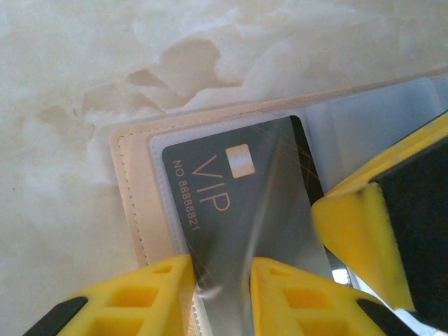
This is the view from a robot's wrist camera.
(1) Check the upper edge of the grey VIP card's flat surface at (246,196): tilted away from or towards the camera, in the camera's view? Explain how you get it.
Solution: Normal (right, down, forward): x=0.13, y=-0.24, z=-0.96
Result: away from the camera
